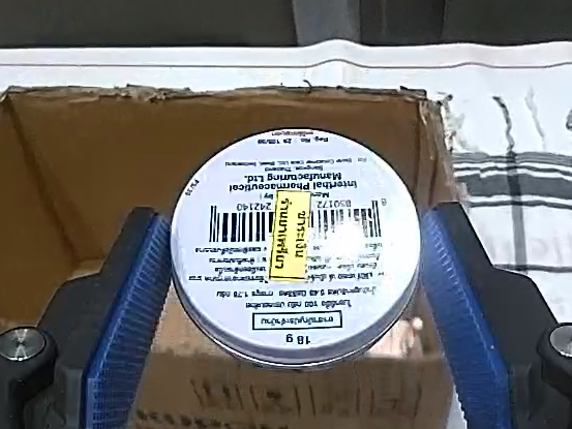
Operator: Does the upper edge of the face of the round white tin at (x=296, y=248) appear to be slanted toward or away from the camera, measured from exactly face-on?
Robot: Away.
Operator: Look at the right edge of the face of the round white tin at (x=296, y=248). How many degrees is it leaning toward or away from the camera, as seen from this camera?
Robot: Toward by 1°.
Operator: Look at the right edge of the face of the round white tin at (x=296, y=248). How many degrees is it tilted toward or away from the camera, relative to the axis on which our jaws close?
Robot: Toward by 2°.
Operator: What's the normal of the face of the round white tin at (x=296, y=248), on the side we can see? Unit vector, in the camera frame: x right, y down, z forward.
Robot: x=-0.03, y=-0.33, z=-0.94
